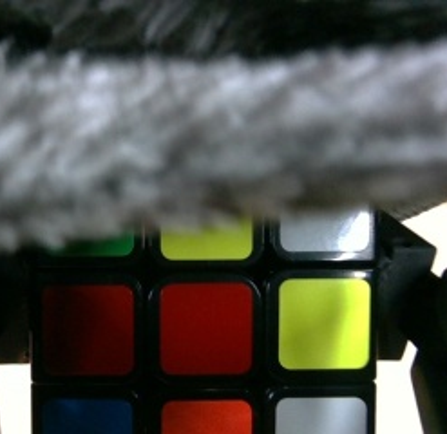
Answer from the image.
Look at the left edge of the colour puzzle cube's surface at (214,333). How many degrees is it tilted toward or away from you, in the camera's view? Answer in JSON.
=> {"direction": "toward", "degrees": 6}
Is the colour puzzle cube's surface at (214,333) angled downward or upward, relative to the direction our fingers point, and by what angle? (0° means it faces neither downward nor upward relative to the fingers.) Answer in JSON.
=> {"direction": "up", "degrees": 16}
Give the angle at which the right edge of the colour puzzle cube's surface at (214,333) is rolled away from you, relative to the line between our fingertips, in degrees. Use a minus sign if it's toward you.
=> -1
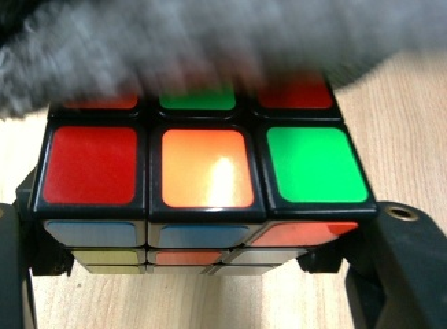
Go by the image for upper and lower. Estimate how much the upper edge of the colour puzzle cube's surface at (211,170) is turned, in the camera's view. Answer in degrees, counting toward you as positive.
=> -25
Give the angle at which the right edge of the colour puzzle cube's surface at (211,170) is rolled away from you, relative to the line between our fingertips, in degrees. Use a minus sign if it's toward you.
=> 1
